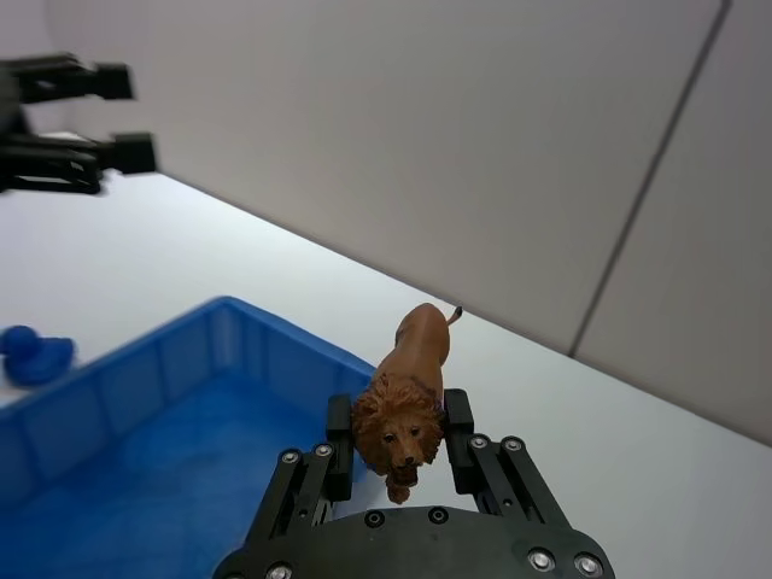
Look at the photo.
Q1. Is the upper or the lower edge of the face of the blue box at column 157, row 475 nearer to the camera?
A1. Lower.

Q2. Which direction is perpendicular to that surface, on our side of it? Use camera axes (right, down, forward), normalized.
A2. x=0.18, y=-0.82, z=-0.54

